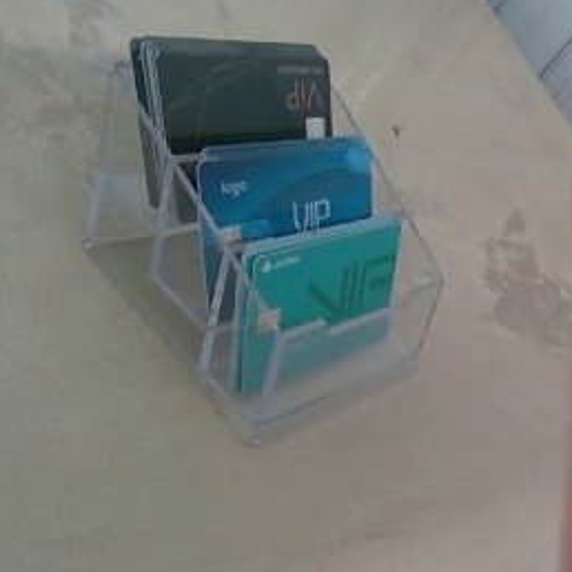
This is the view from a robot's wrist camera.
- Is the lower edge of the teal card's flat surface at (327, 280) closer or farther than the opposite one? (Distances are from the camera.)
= Farther.
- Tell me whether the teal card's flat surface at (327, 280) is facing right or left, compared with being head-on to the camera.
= Right.
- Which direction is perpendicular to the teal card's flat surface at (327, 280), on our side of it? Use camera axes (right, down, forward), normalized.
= x=0.74, y=0.30, z=-0.60
